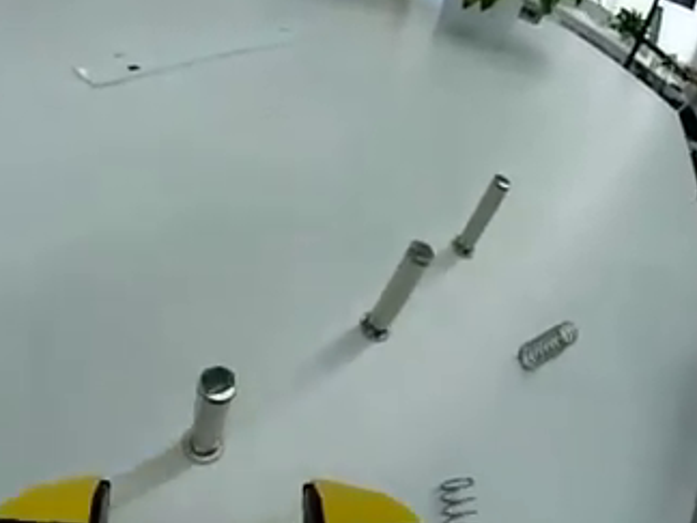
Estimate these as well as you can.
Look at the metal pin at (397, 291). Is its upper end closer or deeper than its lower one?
closer
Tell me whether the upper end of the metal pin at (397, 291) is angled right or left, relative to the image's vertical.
right
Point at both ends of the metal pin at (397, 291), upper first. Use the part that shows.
(426, 243) and (368, 337)
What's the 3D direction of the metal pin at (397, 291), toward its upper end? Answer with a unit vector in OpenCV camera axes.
[0.30, -0.65, -0.70]
